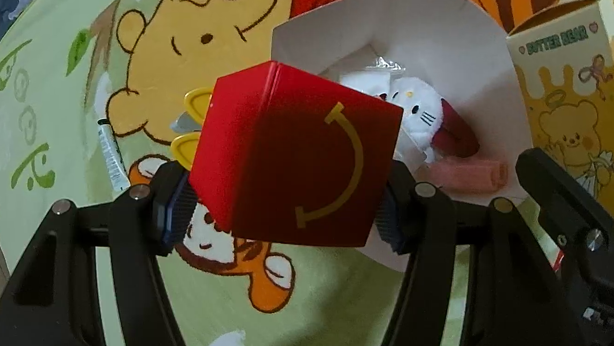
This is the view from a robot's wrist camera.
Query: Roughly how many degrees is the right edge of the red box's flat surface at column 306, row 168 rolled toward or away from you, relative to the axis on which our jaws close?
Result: 13° away
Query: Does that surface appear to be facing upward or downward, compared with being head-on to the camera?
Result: down
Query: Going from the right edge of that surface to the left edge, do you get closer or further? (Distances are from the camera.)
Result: closer
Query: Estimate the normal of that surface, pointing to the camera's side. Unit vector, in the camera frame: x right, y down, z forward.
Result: [0.31, 0.23, -0.92]
